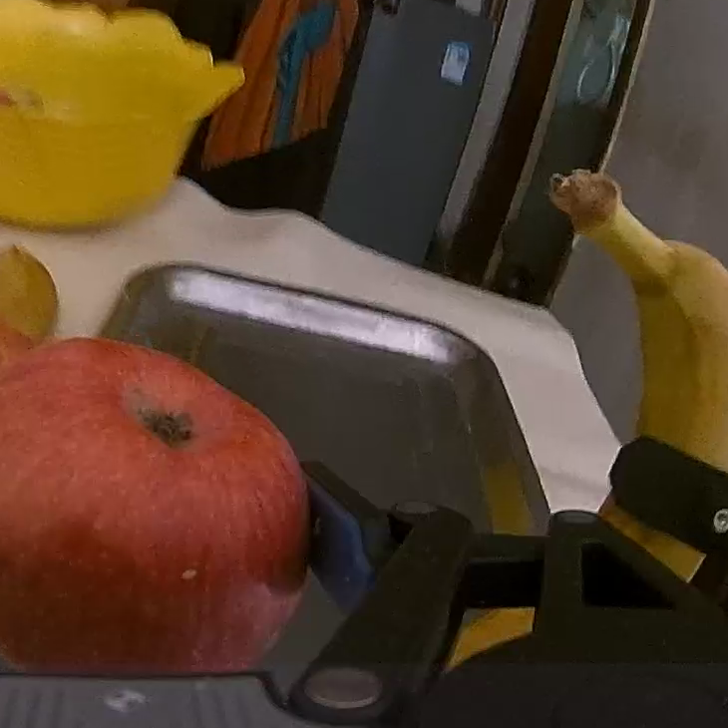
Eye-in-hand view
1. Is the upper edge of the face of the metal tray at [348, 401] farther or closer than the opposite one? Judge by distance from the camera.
farther
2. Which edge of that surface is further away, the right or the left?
right
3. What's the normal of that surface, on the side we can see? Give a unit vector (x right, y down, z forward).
[0.31, -0.82, -0.48]
